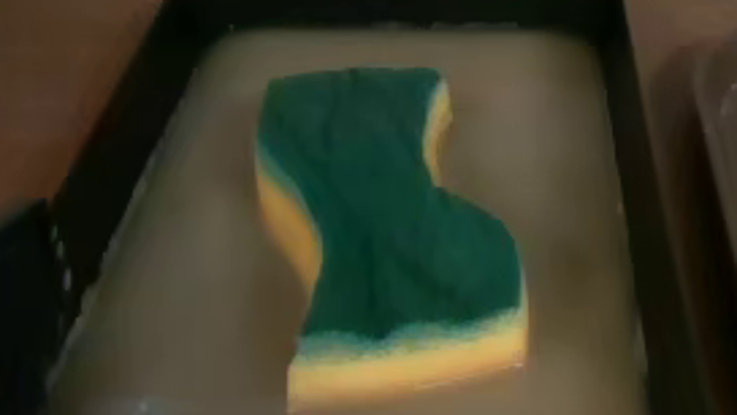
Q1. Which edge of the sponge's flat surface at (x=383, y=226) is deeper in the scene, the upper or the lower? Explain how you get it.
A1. Normal (right, down, forward): (-0.08, -0.66, -0.75)
Result: The upper edge.

